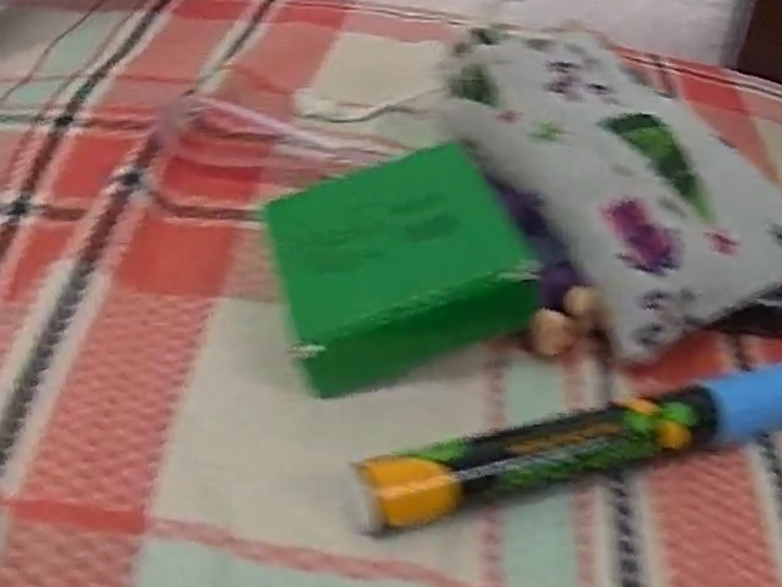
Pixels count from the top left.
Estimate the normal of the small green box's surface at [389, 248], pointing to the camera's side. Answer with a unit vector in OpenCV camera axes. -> [-0.22, -0.70, -0.68]
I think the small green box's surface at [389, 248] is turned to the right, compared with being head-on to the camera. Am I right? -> no
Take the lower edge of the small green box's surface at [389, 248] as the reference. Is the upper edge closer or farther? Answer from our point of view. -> farther
